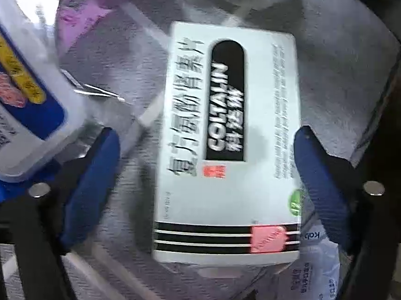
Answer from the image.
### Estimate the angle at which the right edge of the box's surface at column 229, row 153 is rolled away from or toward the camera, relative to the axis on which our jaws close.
Away from the camera by 3°

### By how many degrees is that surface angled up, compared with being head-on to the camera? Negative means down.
6

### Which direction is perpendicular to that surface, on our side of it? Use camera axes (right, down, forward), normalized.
(0.05, -0.12, -0.99)

